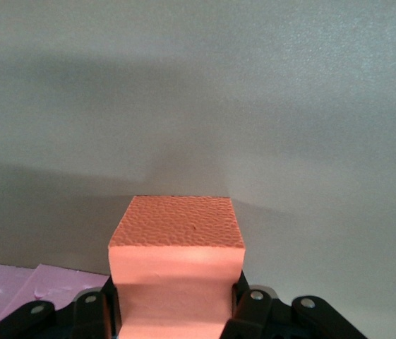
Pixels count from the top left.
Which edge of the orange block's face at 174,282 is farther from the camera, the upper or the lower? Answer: Lower
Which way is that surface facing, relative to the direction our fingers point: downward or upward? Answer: Down
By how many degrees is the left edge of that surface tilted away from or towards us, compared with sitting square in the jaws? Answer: 2 degrees towards
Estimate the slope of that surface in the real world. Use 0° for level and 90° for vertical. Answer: 4 degrees
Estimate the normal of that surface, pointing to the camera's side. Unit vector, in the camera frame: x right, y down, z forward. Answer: (0.04, 0.29, -0.96)
